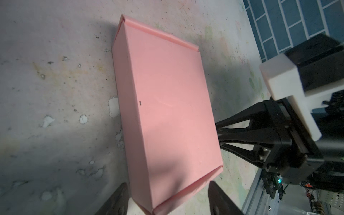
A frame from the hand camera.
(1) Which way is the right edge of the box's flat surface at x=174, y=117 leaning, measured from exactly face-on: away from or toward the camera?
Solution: away
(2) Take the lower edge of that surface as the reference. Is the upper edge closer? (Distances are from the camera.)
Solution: no
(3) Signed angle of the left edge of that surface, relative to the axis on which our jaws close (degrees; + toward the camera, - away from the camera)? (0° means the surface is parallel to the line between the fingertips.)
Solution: 36
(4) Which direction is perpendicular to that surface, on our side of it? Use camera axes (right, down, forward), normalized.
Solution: [0.62, -0.27, -0.73]
